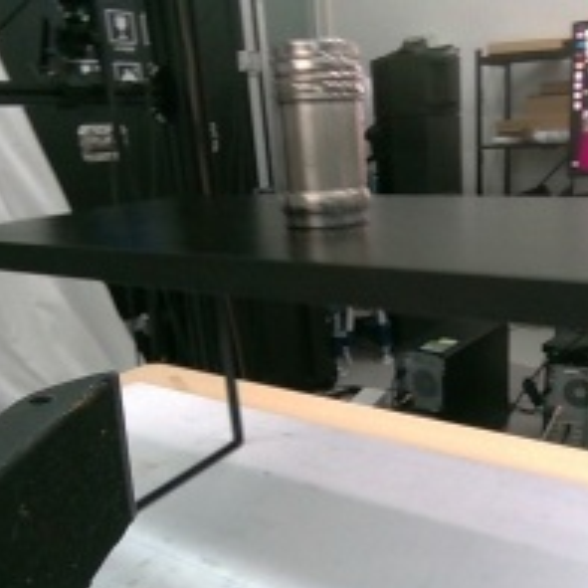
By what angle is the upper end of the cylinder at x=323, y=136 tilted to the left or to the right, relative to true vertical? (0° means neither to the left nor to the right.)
1° right
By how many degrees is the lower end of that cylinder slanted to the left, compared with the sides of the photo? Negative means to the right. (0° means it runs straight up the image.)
-3
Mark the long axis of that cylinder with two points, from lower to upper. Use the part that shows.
x=328, y=227 and x=318, y=39
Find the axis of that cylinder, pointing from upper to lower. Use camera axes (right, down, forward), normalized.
[0.07, 0.98, 0.20]
